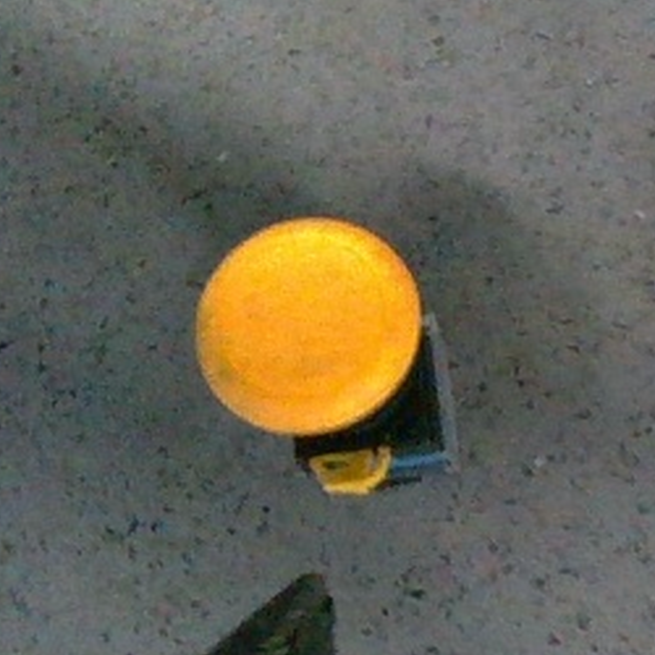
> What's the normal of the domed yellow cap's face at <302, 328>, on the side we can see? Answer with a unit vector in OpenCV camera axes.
[-0.24, -0.28, -0.93]
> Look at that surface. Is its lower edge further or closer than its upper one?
closer
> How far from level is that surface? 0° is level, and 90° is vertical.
3°
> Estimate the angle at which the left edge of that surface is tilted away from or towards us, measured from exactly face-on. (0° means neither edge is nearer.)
away by 16°
